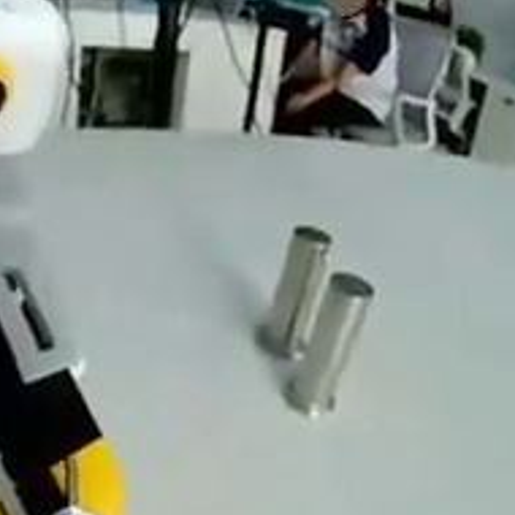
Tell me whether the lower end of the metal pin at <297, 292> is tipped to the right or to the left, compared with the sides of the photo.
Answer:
to the left
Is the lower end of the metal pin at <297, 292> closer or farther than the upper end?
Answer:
farther
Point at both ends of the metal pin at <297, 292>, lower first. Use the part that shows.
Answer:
<275, 355> and <317, 229>
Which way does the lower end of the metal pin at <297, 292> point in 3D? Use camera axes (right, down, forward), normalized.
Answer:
(-0.25, 0.87, 0.42)
